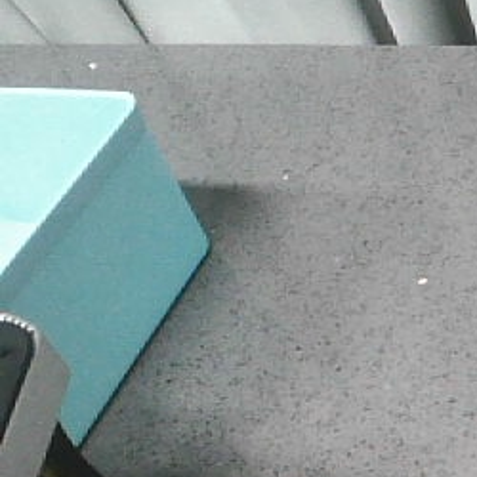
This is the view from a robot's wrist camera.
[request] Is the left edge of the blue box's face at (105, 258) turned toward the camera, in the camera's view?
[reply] Yep
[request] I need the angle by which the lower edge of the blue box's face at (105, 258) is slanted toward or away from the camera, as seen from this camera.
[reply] Away from the camera by 10°
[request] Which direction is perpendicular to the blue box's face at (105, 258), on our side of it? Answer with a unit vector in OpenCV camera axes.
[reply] x=0.83, y=0.10, z=-0.54
